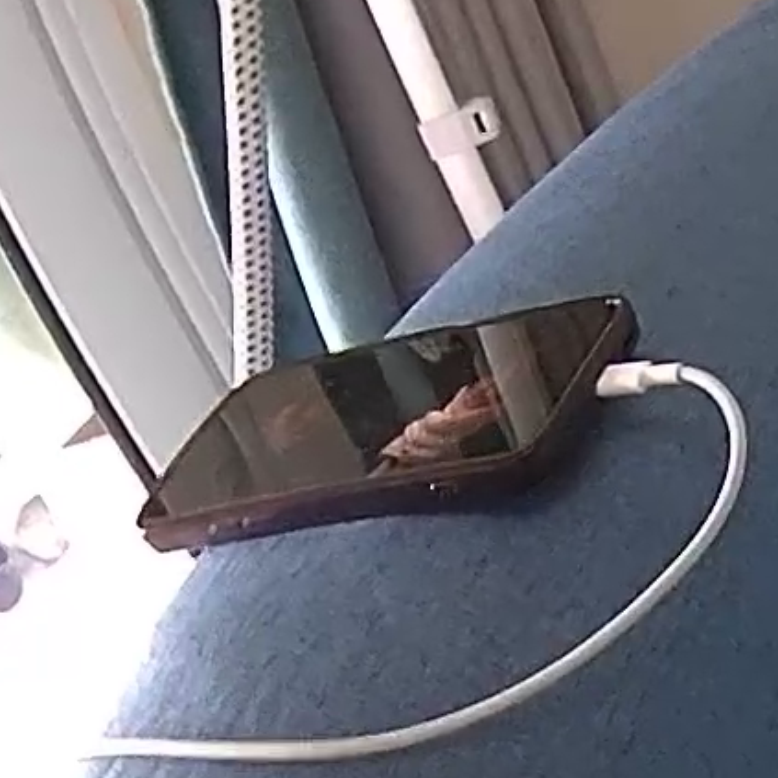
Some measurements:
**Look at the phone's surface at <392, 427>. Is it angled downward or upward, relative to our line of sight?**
Upward

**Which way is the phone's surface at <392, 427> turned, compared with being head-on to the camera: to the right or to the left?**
To the left

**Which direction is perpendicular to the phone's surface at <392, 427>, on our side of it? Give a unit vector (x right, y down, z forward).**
(-0.45, -0.79, -0.42)

